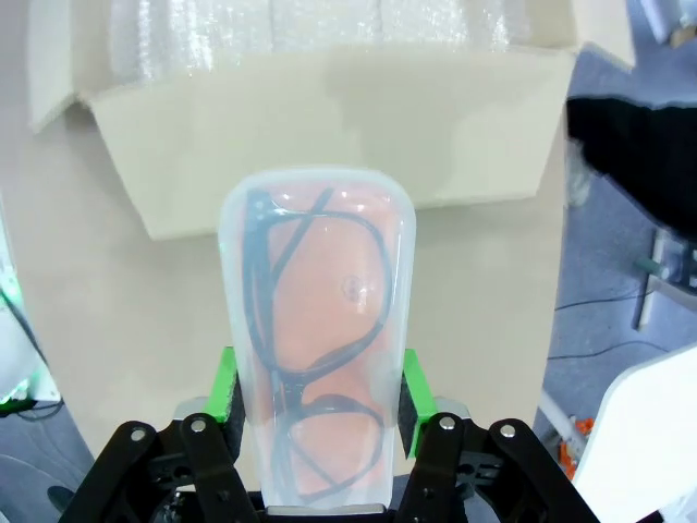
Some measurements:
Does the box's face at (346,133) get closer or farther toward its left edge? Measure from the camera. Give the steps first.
Normal (right, down, forward): [0.14, 0.73, -0.67]
Result: closer

